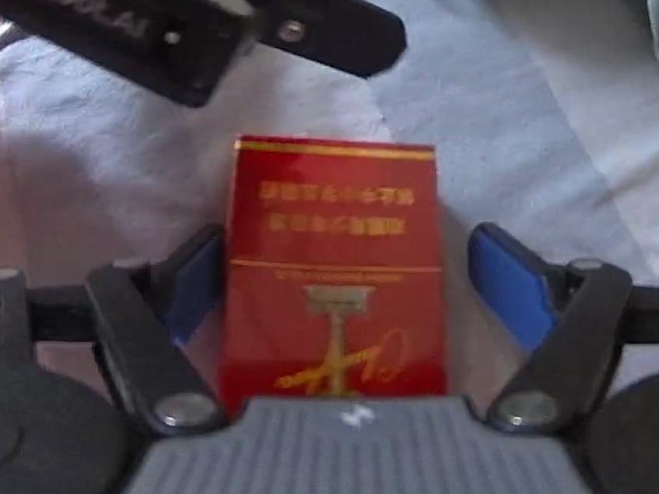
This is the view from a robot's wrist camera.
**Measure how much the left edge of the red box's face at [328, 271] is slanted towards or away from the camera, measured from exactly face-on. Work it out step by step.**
Normal (right, down, forward): [0.04, -0.22, -0.98]
Result: Towards by 3°

